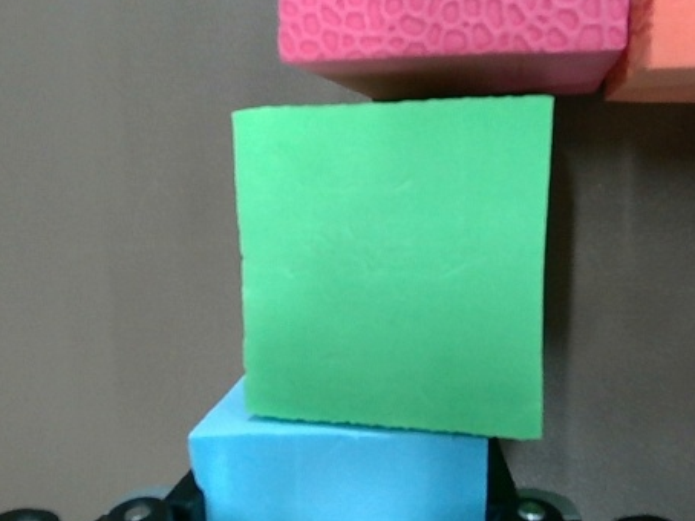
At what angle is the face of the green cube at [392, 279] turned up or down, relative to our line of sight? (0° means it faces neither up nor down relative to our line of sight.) Down by 10°
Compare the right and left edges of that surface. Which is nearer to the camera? Right
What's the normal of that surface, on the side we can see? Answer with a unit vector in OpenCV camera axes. (-0.30, 0.14, -0.94)
